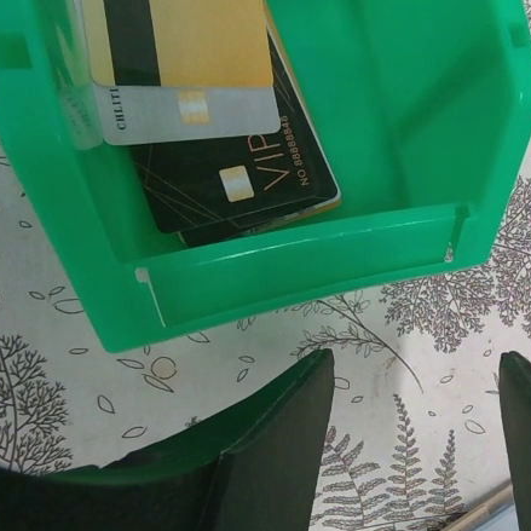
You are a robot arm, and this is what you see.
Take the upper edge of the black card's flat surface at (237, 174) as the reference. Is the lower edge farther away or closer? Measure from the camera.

closer

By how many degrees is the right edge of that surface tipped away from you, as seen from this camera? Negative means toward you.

4

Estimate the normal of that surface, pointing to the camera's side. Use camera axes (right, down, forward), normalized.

x=0.10, y=-0.11, z=-0.99

